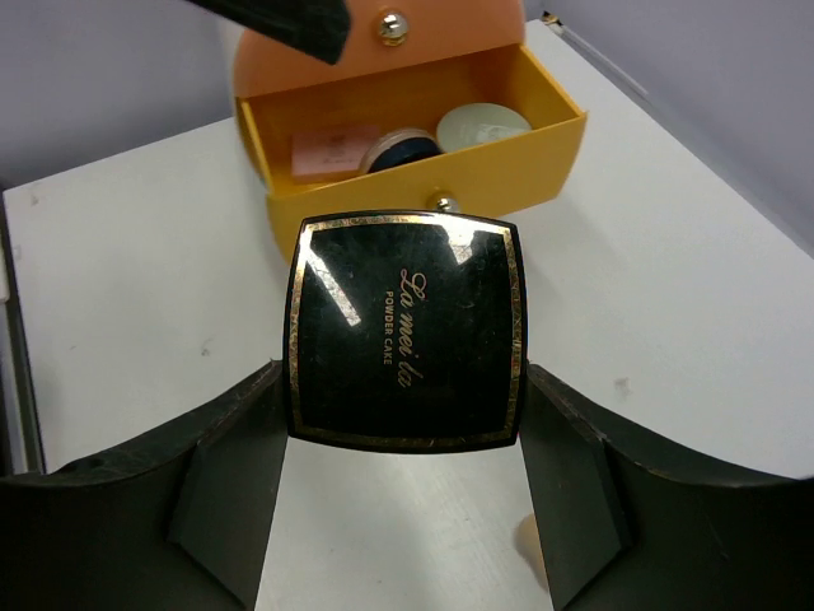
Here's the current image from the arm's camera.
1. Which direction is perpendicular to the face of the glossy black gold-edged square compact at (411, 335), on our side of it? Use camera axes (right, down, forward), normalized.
[0.05, -0.08, -1.00]
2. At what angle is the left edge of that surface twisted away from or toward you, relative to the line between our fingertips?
3° toward.
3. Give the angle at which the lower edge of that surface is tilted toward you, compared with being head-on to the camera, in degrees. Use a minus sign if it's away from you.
1
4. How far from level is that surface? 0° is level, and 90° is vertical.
26°.
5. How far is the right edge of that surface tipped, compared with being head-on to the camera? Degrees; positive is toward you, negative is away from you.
-3
